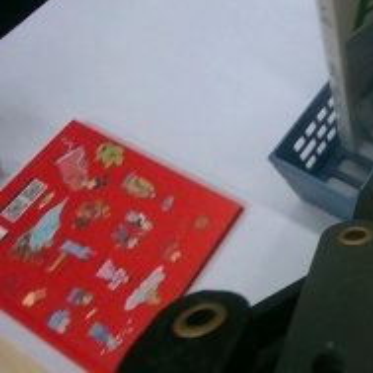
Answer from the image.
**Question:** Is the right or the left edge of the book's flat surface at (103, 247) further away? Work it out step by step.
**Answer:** Normal (right, down, forward): x=-0.49, y=-0.39, z=-0.78
Result: left

